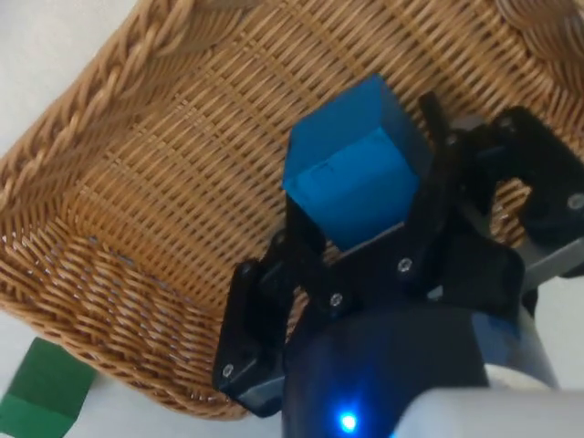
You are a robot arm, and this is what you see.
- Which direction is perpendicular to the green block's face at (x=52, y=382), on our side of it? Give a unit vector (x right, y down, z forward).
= [0.57, -0.63, -0.52]
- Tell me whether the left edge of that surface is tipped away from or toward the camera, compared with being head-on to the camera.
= toward the camera
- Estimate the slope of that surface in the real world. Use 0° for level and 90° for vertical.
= 89 deg
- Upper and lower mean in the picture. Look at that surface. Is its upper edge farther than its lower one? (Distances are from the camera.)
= yep
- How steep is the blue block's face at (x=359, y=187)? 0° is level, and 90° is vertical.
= 5 deg
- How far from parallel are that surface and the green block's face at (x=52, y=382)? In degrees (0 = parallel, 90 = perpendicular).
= 88 deg
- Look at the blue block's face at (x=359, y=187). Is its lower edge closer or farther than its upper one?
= farther
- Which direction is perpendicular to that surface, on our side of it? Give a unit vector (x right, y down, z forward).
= [-0.08, 0.54, -0.83]
